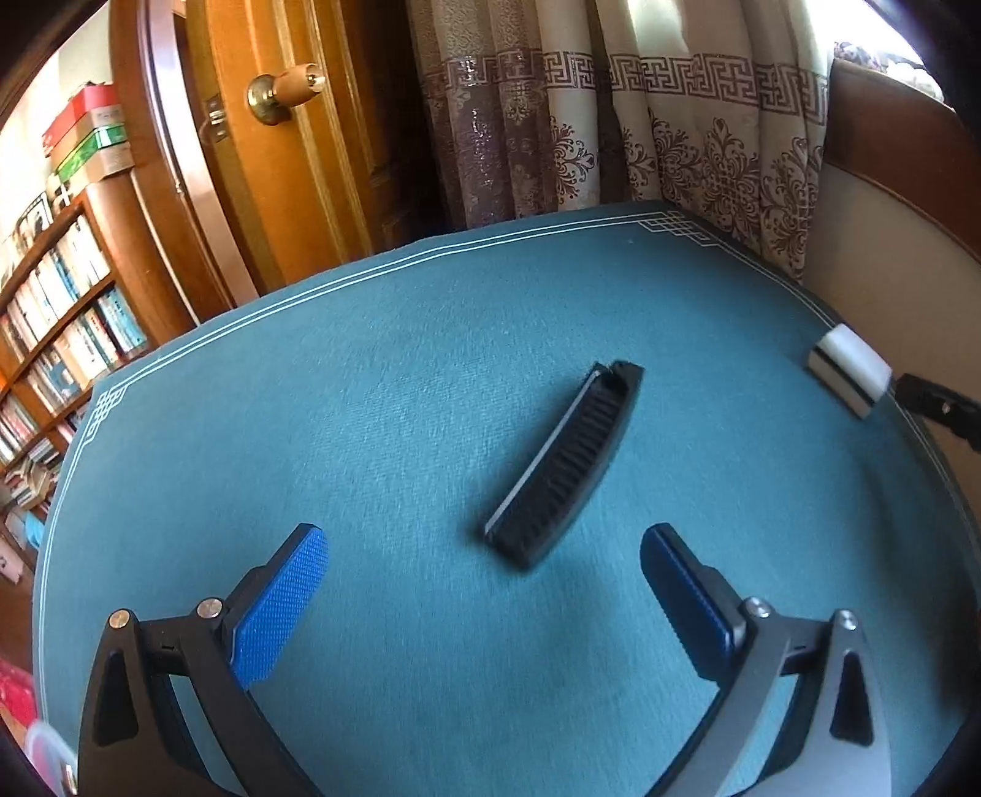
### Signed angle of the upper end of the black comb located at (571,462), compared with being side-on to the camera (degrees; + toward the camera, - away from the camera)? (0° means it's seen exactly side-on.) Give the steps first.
Ends: upper (628,359); lower (510,563)
Axis, lower to upper (right, down, forward): x=0.54, y=-0.72, z=0.44
Result: -27

